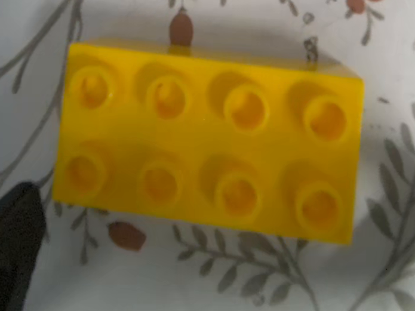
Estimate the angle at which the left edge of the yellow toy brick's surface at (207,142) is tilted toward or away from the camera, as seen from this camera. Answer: 7 degrees away
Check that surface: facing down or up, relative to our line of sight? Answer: down
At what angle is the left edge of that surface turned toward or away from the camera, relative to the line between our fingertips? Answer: 3 degrees away
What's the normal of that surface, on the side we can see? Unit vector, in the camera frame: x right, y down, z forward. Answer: x=-0.11, y=0.36, z=-0.93
